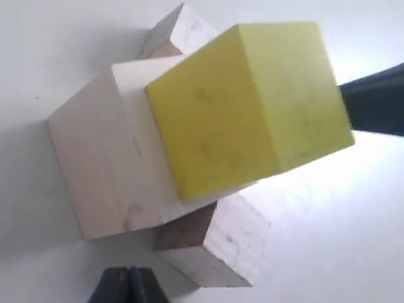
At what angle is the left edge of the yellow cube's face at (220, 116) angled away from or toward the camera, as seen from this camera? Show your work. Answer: Normal (right, down, forward): (-0.64, 0.23, -0.73)
Result: away by 38 degrees
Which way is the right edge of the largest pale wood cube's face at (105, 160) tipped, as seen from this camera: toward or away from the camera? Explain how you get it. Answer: Normal (right, down, forward): (-0.64, 0.21, -0.74)
Result: toward
